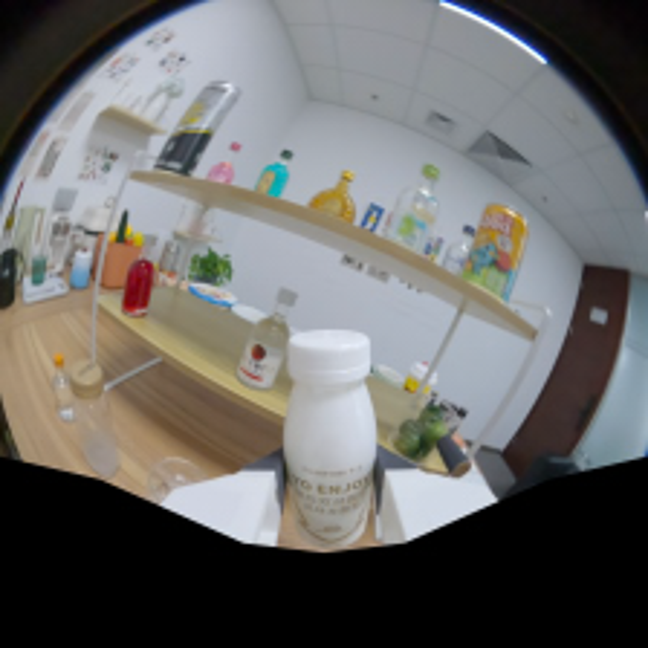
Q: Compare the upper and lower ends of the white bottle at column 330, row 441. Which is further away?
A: The lower end.
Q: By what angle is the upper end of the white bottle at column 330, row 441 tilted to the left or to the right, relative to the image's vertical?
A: 4° to the left.
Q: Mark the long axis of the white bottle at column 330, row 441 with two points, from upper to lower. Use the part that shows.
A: column 323, row 330 and column 337, row 548
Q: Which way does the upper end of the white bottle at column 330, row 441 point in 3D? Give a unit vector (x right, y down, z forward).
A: x=-0.06, y=-1.00, z=-0.08
